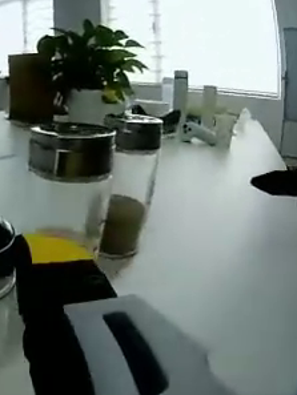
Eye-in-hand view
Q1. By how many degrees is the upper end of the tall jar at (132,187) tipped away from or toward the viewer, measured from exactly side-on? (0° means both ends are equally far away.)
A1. 19 degrees toward the viewer

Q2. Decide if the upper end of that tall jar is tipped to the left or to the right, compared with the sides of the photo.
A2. to the right

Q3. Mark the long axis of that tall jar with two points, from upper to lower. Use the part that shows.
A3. (140,115) and (116,258)

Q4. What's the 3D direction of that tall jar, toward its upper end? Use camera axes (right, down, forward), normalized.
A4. (0.16, -0.93, -0.33)

